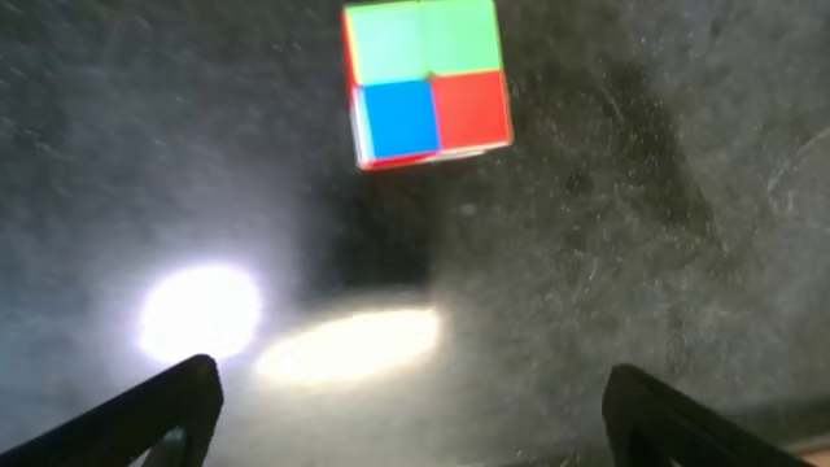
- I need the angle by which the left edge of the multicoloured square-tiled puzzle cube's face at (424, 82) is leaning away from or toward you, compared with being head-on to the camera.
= 11° toward.
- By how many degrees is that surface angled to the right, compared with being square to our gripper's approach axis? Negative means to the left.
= 11
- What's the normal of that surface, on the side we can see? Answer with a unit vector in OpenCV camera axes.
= (0.16, 0.06, -0.98)
